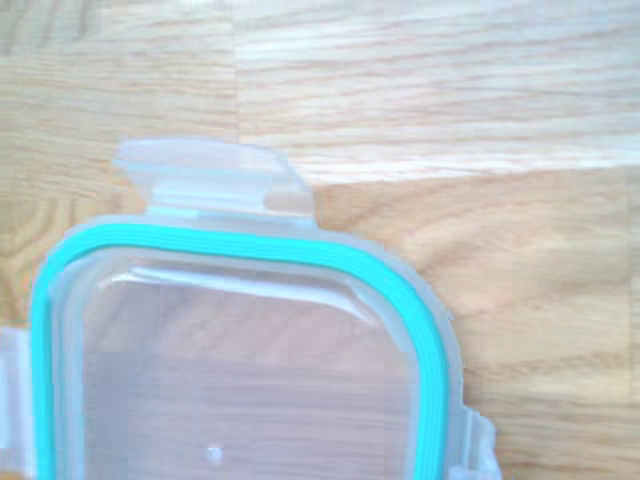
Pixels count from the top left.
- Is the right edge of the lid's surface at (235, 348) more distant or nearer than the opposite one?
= nearer
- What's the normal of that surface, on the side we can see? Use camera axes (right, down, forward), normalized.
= [-0.45, 0.06, -0.89]
